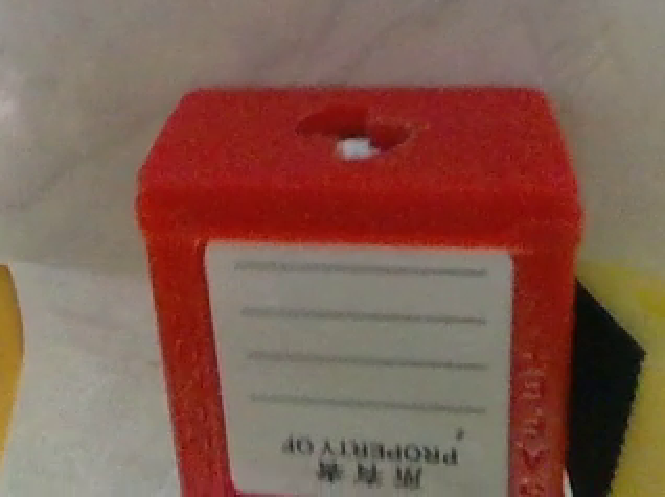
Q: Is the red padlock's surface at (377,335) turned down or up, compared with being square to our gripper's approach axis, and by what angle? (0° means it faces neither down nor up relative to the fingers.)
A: 8 deg up
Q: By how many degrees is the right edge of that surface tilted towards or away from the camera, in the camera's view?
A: 2 deg towards the camera
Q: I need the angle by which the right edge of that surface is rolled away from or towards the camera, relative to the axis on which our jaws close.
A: 7 deg towards the camera
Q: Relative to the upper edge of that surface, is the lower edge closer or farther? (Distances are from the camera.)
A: farther
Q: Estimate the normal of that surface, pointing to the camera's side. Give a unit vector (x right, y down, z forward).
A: (-0.07, 0.58, -0.81)
